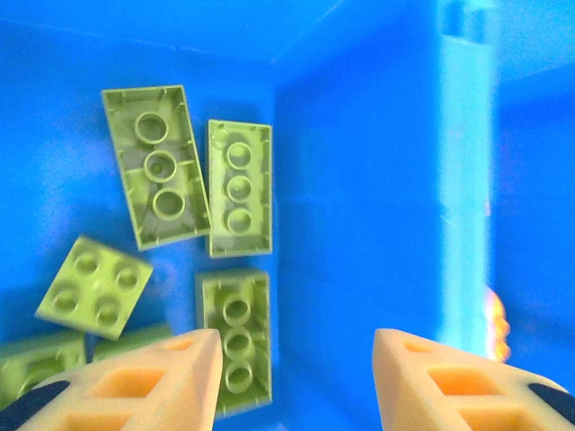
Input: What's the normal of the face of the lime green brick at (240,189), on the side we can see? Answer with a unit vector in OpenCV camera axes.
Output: (0.44, 0.04, -0.90)
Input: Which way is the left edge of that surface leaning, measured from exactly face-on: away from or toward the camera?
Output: Toward.
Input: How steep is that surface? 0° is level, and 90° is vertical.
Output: 2°.
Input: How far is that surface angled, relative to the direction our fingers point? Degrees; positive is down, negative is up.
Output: -23
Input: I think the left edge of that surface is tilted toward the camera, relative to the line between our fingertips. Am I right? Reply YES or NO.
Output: YES
